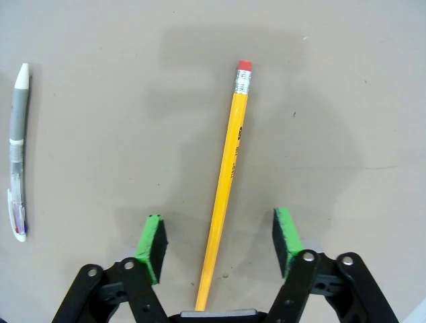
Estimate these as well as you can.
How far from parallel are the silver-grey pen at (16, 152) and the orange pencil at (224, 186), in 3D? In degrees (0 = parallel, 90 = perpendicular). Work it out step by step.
Ends: upper (27, 63); lower (21, 242)
Axis, lower to upper (right, down, forward): [0.35, -0.88, -0.31]
Other ends: upper (246, 60); lower (199, 311)
Other axis, lower to upper: [0.15, -0.94, -0.31]
Result: 12°
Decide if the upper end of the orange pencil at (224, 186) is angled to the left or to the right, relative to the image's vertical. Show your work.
Ends: upper (246, 60); lower (199, 311)
Result: right
